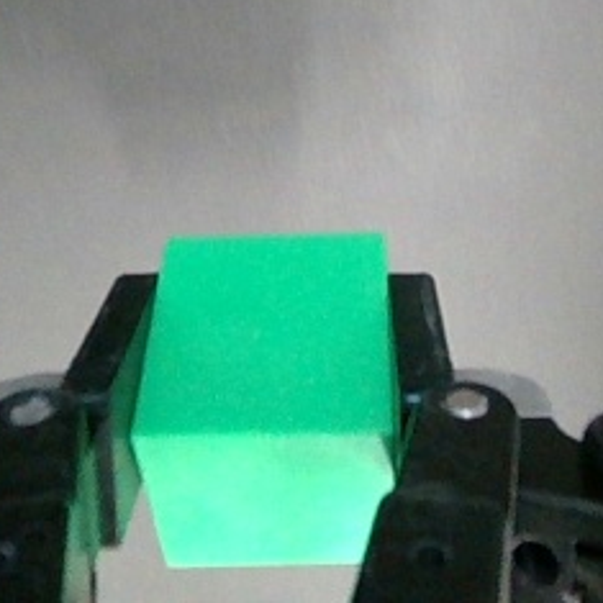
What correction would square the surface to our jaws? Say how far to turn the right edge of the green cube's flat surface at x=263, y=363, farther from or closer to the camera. 0 deg
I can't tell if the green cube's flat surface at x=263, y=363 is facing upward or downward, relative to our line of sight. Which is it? Up
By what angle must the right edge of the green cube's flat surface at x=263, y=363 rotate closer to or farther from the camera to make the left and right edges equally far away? Turn it farther from the camera by 4 deg
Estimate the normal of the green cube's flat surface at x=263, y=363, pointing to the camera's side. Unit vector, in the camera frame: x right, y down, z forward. x=-0.04, y=-0.60, z=-0.80
